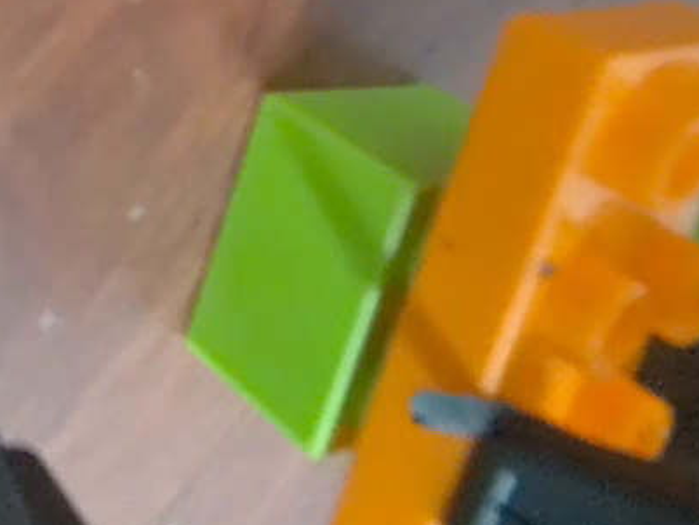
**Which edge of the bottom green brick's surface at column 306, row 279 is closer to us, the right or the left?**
The right edge

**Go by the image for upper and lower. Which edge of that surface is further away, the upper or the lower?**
The lower edge

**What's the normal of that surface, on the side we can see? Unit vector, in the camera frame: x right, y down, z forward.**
[-0.51, 0.19, -0.84]

